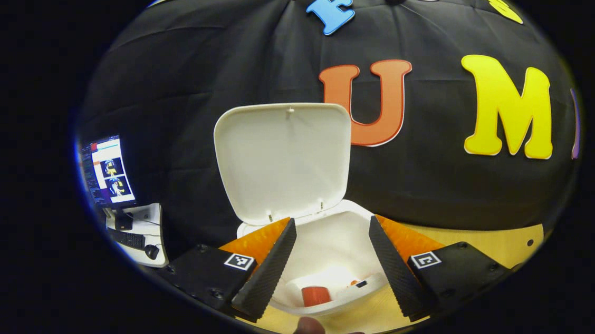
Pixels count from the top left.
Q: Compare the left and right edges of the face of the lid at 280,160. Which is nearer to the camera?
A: Left
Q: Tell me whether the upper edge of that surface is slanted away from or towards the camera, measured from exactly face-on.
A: Towards
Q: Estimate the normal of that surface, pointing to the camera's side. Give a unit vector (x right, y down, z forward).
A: [0.39, 0.35, -0.85]
